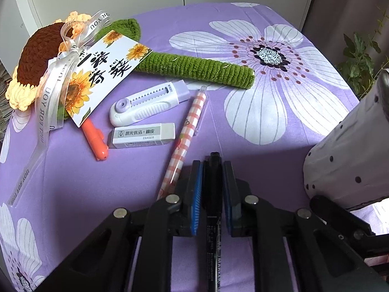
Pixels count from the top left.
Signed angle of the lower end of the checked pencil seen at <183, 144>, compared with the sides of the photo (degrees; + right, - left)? -20
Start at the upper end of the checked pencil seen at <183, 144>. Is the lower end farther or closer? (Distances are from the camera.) Closer.
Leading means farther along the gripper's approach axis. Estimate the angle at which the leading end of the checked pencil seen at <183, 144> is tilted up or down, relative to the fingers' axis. 42 degrees up.
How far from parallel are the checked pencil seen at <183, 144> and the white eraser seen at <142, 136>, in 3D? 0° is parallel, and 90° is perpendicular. 67 degrees.
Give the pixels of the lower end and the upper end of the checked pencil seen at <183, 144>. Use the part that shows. <163, 201> and <205, 87>
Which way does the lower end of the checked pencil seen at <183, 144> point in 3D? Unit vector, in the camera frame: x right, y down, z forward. x=-0.30, y=0.88, z=-0.38
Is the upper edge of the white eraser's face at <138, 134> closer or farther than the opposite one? Farther.
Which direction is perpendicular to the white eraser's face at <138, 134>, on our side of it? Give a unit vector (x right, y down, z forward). x=-0.05, y=-0.38, z=-0.92
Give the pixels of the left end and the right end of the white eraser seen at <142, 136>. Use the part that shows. <108, 139> and <175, 132>
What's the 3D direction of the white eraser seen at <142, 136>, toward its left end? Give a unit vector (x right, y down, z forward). x=-0.99, y=0.12, z=0.00
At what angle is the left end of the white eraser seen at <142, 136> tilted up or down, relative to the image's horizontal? 6 degrees down.
